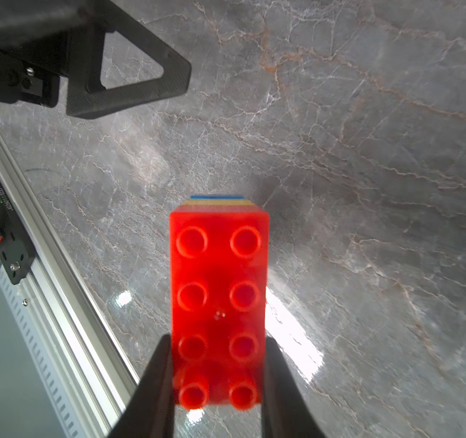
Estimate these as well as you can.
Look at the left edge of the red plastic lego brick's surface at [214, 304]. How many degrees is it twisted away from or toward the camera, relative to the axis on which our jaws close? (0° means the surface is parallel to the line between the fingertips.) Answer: 0 degrees
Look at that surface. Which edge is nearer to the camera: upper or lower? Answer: upper
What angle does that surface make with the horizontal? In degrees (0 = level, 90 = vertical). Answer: 27 degrees
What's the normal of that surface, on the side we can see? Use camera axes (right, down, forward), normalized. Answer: (0.06, 0.12, -0.99)
